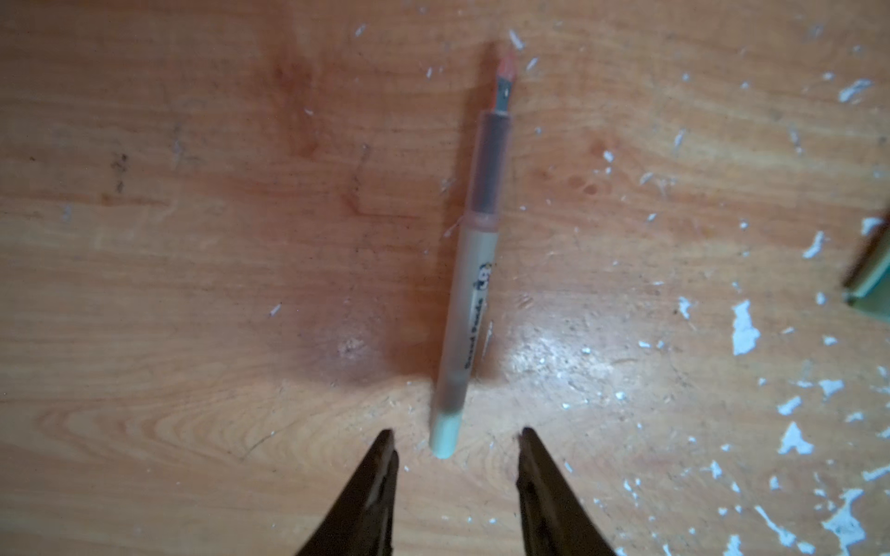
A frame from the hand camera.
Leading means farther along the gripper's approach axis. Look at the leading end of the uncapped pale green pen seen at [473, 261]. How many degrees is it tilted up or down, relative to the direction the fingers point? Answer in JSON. {"direction": "up", "degrees": 75}
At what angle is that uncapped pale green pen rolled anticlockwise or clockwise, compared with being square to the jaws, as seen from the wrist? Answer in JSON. {"direction": "clockwise", "degrees": 9}
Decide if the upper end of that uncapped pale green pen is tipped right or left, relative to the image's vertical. right
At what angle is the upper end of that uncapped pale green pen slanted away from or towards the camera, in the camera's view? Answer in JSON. {"direction": "towards", "degrees": 13}
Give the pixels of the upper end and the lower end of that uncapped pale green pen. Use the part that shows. [505, 56] and [441, 458]
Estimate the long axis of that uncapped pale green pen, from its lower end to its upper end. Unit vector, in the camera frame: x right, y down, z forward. [0.15, -0.96, -0.22]
